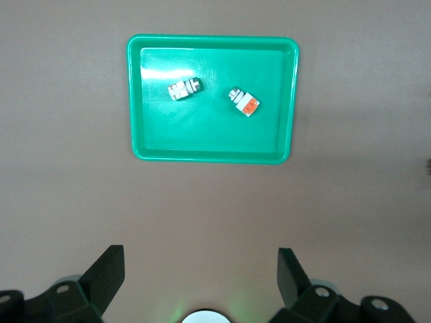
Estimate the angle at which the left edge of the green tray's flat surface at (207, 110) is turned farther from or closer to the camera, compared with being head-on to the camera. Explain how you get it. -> Normal (right, down, forward): [-0.02, 0.27, -0.96]
Result: Farther by 3 degrees.
